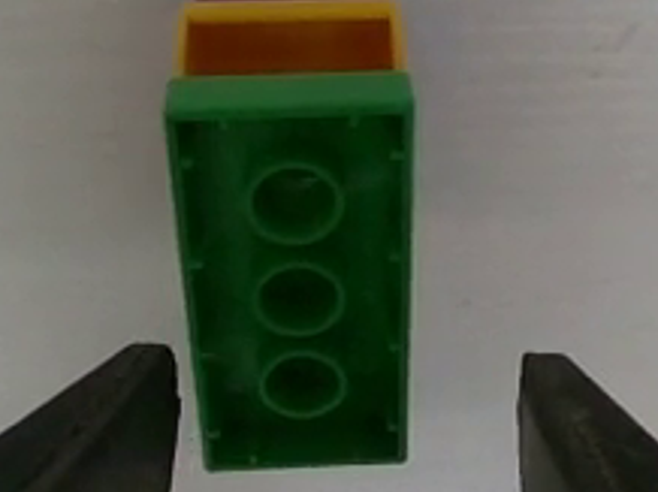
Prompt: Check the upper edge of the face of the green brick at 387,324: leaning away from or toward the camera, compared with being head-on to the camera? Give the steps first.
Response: Normal (right, down, forward): [0.01, 0.54, -0.84]
Result: Toward the camera

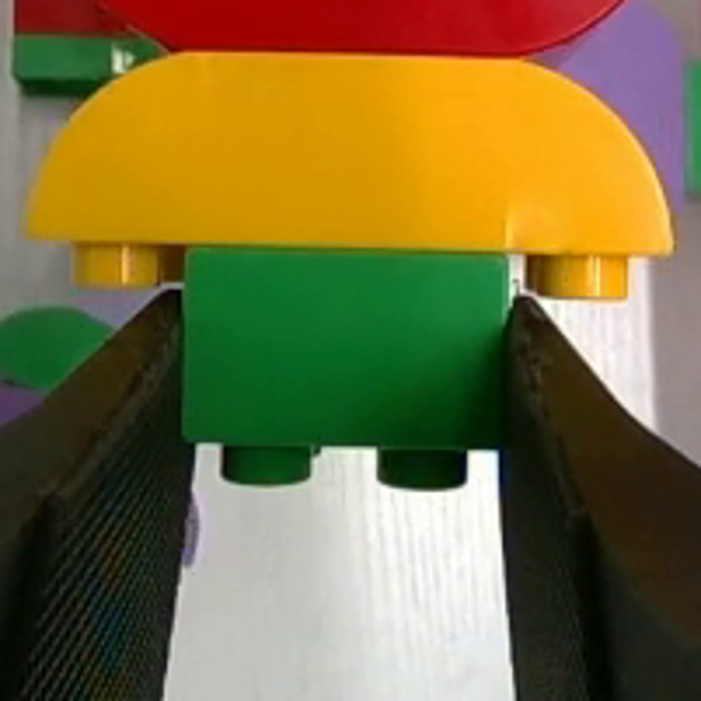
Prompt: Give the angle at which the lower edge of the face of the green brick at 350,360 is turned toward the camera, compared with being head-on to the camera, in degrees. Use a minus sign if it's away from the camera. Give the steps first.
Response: Normal (right, down, forward): [-0.04, 0.11, -0.99]
Result: -7

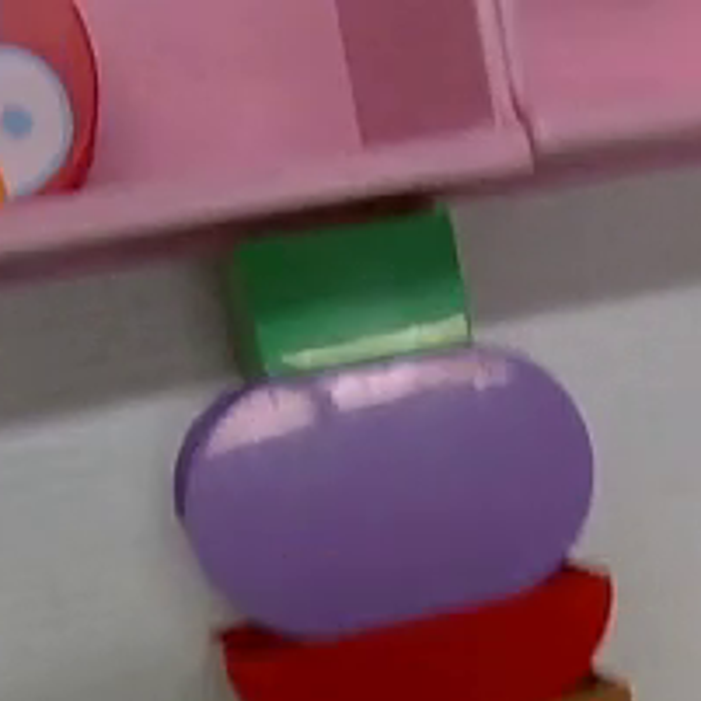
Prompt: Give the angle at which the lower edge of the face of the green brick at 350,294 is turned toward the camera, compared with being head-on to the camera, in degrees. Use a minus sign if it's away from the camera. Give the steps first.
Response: Normal (right, down, forward): [0.16, -0.02, -0.99]
Result: 3

